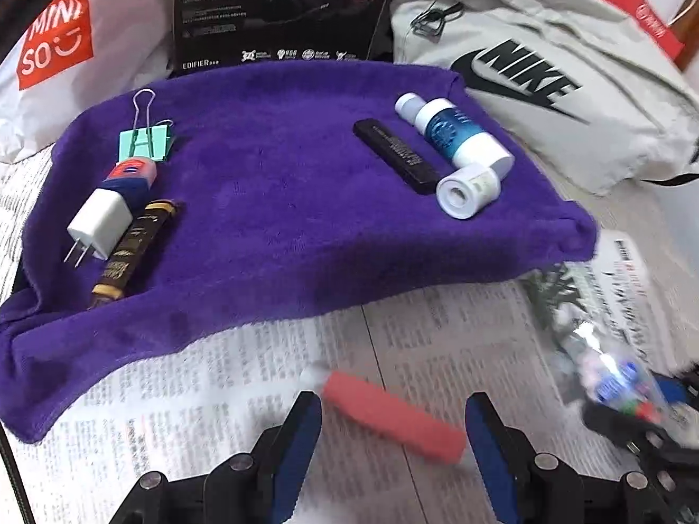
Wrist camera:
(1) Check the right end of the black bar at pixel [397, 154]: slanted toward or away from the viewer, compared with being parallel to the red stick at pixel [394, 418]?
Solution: toward
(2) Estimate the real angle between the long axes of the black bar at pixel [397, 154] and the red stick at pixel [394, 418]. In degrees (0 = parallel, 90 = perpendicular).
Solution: 25 degrees
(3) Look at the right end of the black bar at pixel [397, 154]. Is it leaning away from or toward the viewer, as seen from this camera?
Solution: toward
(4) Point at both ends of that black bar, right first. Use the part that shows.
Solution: [436, 191] and [357, 120]
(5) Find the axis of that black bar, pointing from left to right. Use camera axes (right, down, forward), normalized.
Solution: (0.57, 0.72, -0.40)
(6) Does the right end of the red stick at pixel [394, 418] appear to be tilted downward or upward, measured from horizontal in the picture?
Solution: down
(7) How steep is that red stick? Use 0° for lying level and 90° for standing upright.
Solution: 1 degree
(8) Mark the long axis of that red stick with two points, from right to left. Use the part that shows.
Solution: [463, 454] and [326, 380]
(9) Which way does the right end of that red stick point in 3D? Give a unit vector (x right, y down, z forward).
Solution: (0.85, 0.51, -0.14)
